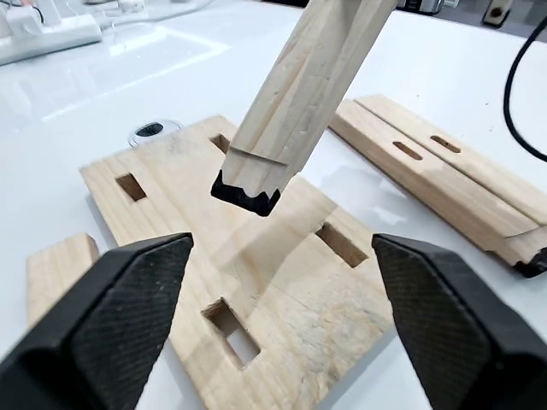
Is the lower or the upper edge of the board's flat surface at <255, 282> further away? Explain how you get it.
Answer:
Normal (right, down, forward): x=-0.03, y=-0.68, z=-0.73
Result: Upper
